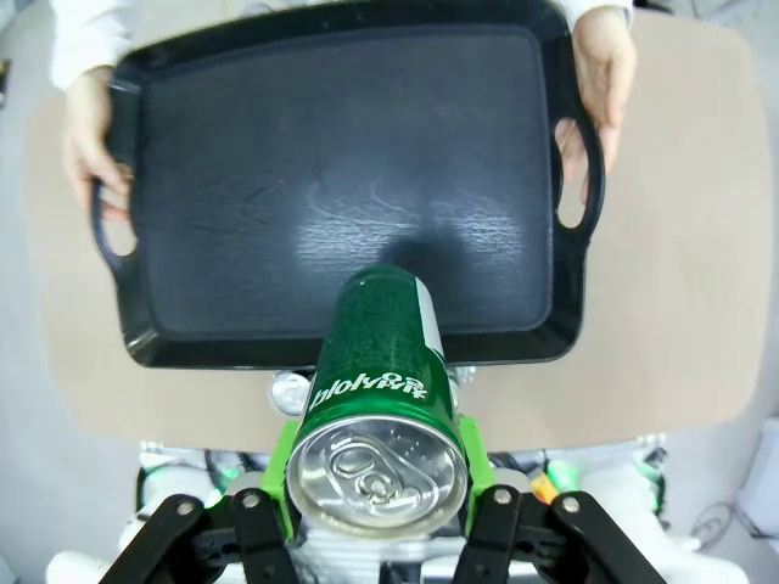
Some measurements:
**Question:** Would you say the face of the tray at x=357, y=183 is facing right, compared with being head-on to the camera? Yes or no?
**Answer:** no

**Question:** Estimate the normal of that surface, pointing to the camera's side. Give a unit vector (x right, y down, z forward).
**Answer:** [-0.11, 0.21, -0.97]

